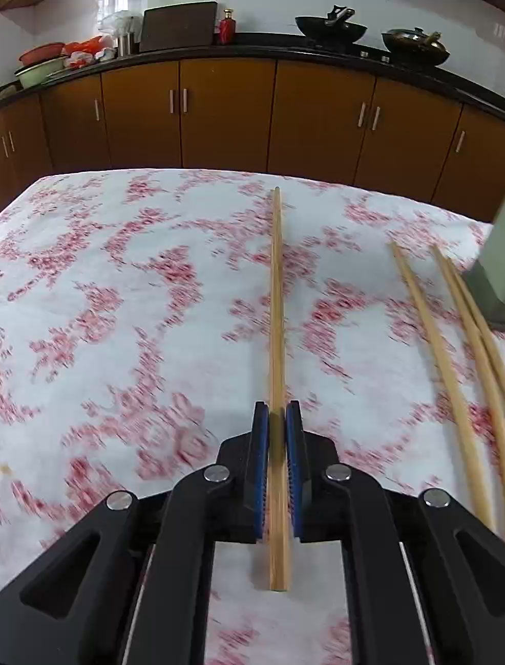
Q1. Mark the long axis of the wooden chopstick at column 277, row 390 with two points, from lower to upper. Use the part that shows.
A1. column 278, row 590 and column 276, row 187

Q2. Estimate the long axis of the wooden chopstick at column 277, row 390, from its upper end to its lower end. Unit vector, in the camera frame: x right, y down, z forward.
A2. [-0.05, 0.79, -0.61]

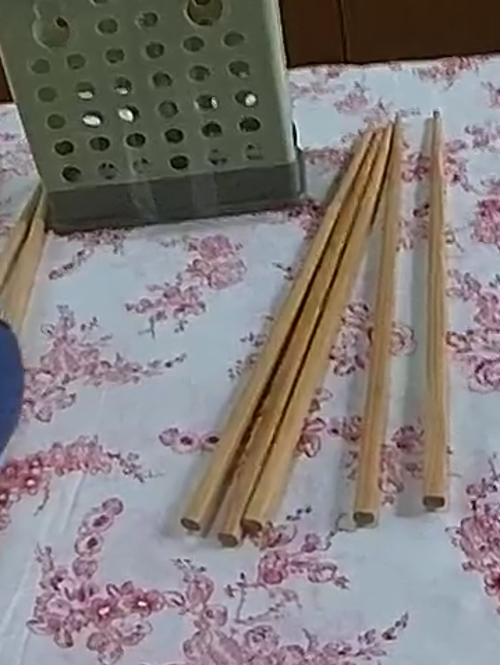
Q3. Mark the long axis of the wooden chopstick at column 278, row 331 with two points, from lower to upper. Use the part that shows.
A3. column 190, row 530 and column 367, row 129

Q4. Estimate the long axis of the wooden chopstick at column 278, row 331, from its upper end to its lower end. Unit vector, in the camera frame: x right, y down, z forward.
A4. [-0.32, 0.66, -0.69]

